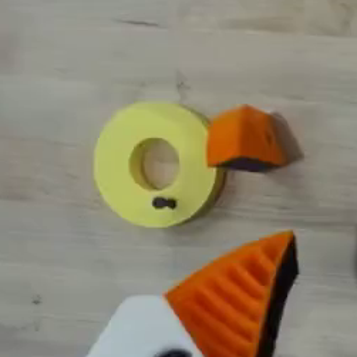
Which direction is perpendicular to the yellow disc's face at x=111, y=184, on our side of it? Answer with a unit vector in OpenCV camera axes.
[-0.46, -0.02, -0.89]
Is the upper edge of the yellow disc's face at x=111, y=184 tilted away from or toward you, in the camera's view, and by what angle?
away from me by 1°
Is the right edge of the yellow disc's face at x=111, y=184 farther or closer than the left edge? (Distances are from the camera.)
closer
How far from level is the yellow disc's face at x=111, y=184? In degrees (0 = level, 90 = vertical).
1°
